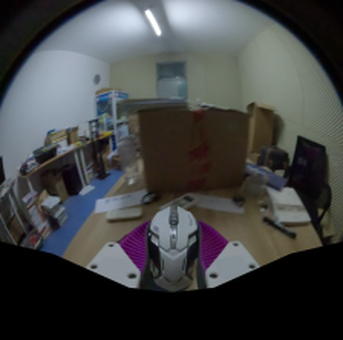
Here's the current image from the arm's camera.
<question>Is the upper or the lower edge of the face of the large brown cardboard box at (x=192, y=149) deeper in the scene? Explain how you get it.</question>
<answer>Normal (right, down, forward): (0.06, 0.38, -0.92)
Result: the lower edge</answer>
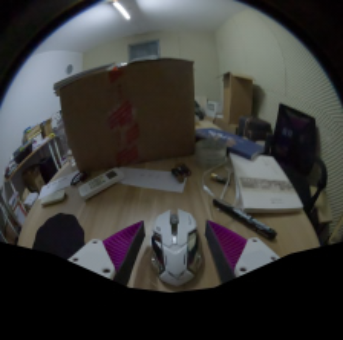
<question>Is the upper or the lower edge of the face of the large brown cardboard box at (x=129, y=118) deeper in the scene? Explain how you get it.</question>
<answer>Normal (right, down, forward): (0.20, 0.52, -0.83)
Result: the lower edge</answer>
